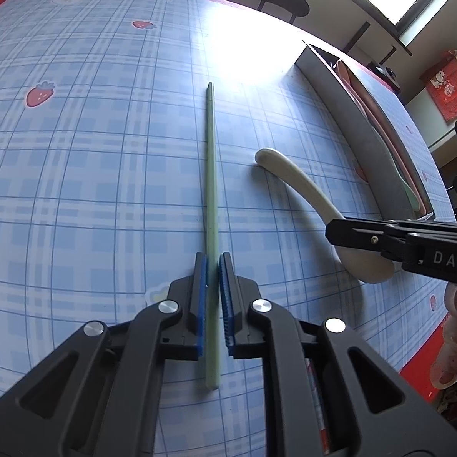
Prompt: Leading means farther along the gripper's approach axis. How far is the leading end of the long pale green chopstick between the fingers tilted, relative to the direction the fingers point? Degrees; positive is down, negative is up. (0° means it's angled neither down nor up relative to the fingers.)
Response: -47

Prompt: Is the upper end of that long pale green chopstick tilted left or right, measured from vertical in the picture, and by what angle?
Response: 1° left

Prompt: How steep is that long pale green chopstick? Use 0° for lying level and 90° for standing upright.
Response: 3°

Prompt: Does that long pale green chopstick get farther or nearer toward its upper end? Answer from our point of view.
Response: Farther

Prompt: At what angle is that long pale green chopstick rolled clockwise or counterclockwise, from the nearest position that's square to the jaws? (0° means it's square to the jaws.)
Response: 0°

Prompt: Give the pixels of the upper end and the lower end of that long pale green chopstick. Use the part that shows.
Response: (210, 82) and (213, 389)

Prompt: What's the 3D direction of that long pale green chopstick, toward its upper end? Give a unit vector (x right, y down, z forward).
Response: x=-0.04, y=-0.93, z=0.36

